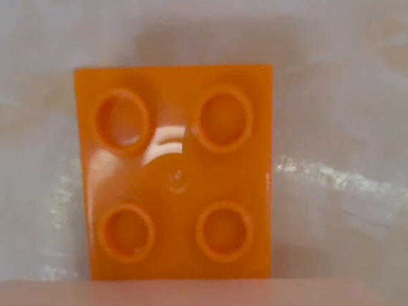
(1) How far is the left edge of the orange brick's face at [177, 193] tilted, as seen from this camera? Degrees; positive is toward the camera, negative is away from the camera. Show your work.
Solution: Normal (right, down, forward): x=-0.08, y=0.01, z=-1.00
Result: -8
